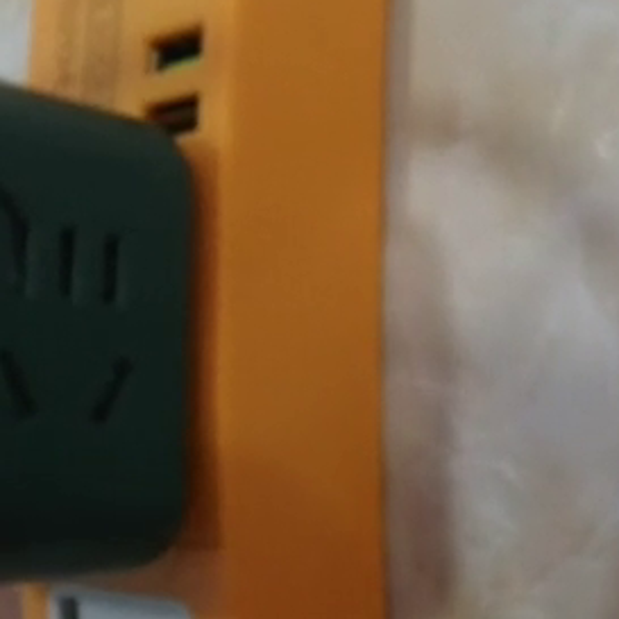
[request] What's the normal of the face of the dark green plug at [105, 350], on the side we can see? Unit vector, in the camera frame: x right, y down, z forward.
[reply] (0.73, -0.05, -0.68)
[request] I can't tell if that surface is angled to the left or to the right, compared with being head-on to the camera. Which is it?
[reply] right
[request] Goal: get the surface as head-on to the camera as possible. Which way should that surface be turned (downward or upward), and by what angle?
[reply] turn it 2 degrees down
